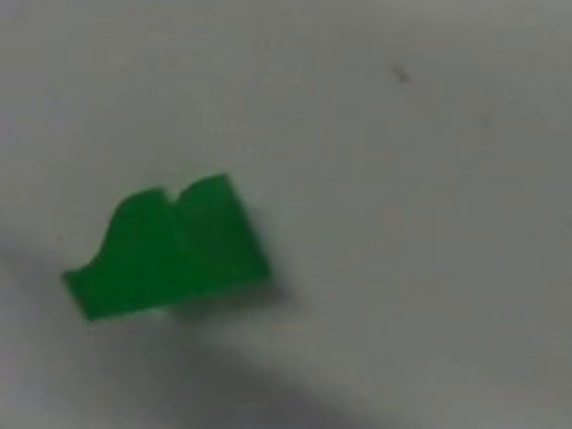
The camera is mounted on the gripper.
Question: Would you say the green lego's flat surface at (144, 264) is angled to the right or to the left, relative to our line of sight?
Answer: left

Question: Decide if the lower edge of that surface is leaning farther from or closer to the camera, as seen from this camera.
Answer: farther

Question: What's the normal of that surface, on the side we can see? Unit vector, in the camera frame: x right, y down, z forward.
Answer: x=-0.63, y=0.21, z=-0.75

